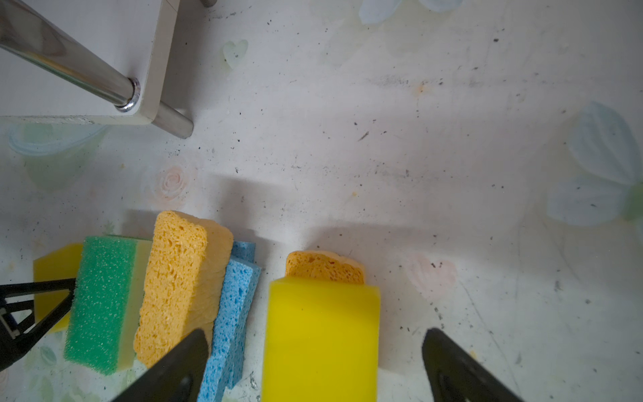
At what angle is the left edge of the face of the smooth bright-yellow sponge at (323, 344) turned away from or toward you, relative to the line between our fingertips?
Away by 13 degrees
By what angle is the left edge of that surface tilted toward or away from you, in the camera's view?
Away by 12 degrees
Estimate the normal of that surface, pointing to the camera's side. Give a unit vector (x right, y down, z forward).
[-0.20, -0.16, -0.97]
